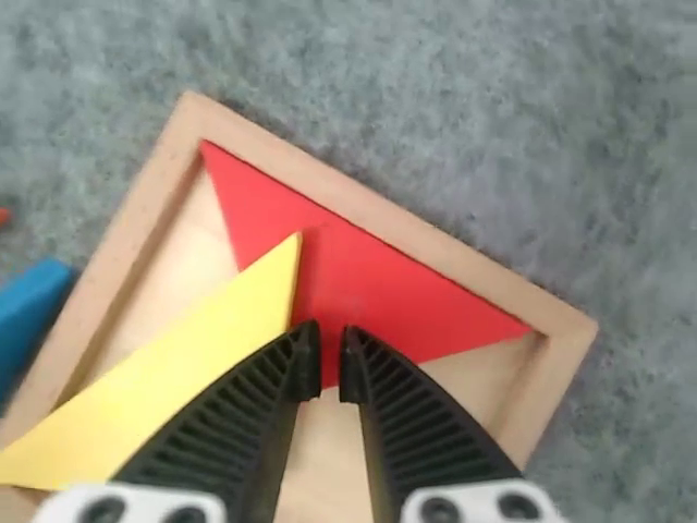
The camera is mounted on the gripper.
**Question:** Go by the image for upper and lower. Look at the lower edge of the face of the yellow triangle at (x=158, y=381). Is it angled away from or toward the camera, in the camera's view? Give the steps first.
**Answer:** Normal (right, down, forward): [0.04, 0.09, -0.99]
Result: away

